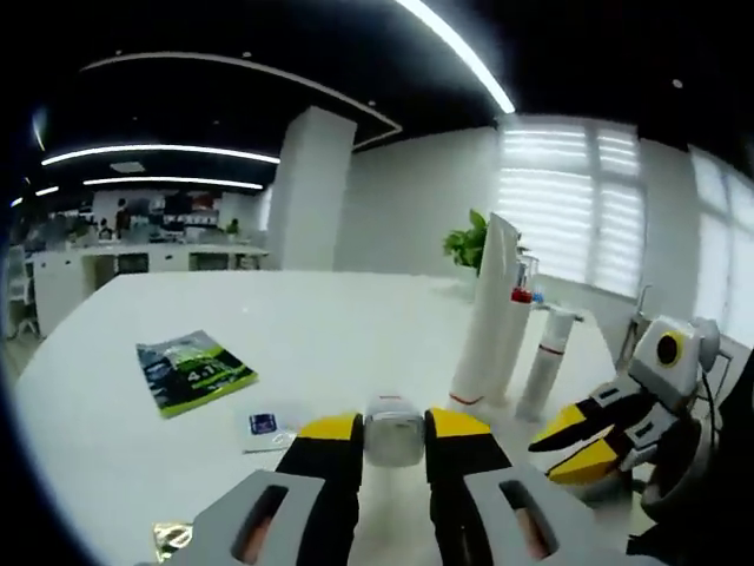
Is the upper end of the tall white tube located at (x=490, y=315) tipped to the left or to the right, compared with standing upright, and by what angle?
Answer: 1° left.
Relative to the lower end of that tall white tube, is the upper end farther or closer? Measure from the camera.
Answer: Closer.
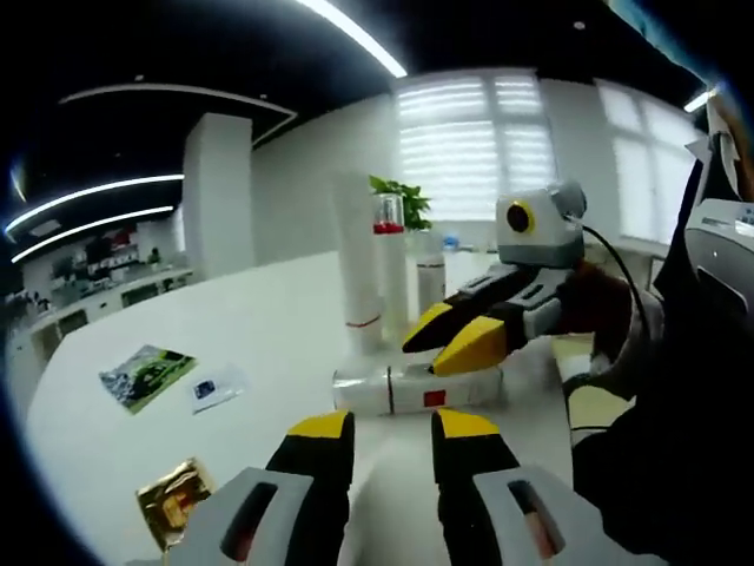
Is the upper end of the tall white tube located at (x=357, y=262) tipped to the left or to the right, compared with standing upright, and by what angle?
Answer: 2° left.
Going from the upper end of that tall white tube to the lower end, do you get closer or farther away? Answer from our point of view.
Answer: Farther away.
